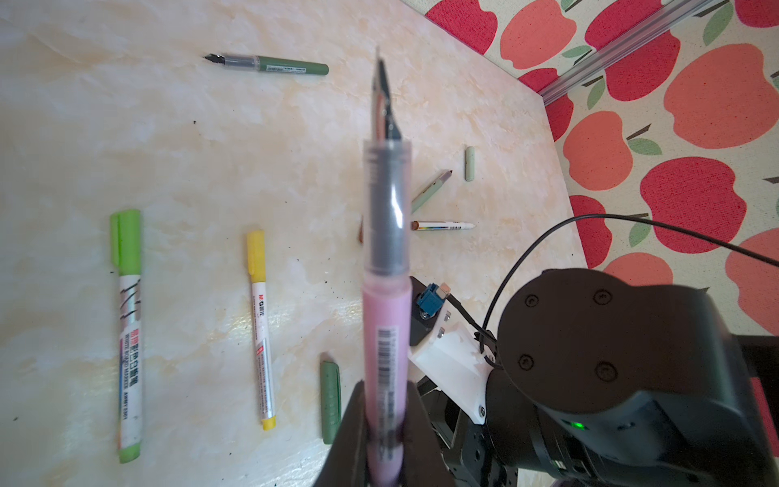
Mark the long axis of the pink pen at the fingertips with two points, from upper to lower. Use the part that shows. [387, 55] and [385, 486]
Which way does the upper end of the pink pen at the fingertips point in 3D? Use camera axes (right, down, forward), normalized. (0.01, -0.96, -0.29)
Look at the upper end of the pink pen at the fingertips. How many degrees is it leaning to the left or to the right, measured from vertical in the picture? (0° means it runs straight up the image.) 0 degrees
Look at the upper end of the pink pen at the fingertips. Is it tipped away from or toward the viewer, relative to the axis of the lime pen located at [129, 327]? toward the viewer
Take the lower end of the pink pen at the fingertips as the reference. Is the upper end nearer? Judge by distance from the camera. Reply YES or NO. YES
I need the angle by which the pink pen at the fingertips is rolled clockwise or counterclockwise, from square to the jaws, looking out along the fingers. 0 degrees
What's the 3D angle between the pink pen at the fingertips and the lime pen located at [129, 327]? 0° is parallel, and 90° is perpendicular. 28 degrees
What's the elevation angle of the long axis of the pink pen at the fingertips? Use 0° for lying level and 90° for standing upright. 27 degrees
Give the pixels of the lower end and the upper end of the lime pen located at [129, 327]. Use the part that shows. [132, 460] and [125, 209]
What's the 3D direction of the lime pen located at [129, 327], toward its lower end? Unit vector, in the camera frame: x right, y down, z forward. (0.19, 0.97, -0.15)
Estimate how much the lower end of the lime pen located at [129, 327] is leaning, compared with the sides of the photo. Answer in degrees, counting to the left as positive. -1
